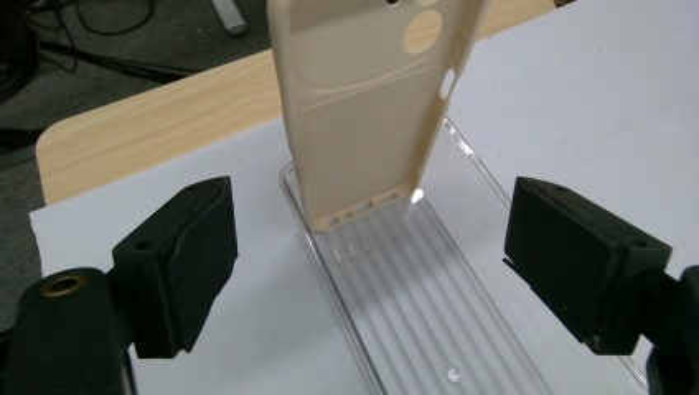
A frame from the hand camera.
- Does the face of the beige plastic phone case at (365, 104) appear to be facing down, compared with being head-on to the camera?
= Yes
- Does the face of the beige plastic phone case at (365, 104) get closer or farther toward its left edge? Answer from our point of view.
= Closer
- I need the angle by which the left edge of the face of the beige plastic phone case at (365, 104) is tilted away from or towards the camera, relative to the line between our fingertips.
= 26 deg towards
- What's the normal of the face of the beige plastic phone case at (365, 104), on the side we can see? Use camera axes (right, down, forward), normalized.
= x=0.44, y=0.79, z=-0.44
